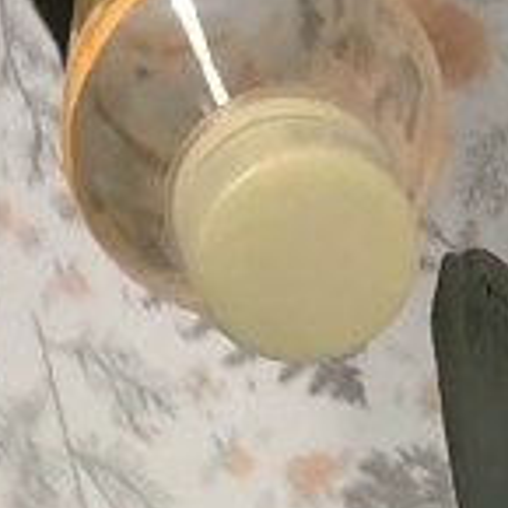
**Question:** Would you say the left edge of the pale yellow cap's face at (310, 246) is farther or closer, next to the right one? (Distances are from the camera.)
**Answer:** Closer

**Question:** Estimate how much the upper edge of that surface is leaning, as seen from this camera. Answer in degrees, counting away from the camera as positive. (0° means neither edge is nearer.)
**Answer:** -22

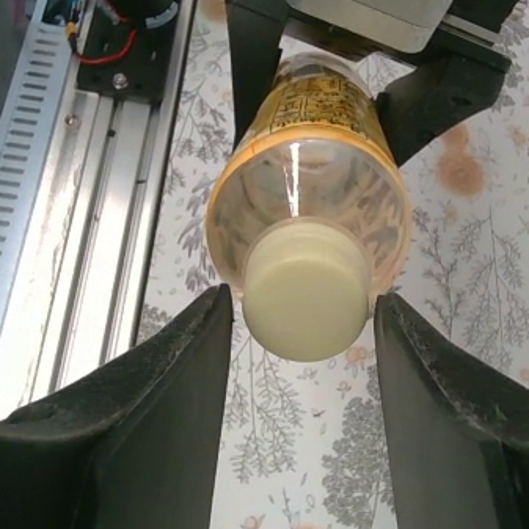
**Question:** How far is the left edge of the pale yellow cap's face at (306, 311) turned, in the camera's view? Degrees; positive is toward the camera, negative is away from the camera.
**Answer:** -1

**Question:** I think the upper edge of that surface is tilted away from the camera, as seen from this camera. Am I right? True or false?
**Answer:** False

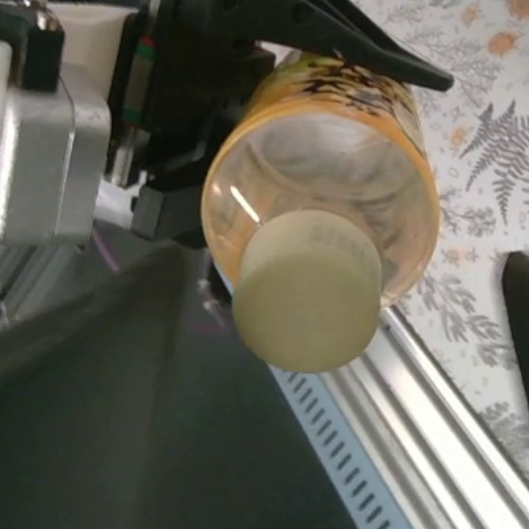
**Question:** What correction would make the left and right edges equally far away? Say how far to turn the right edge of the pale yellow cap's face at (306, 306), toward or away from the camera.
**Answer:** Turn it away from the camera by 10°

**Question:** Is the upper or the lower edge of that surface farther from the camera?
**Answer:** The lower edge

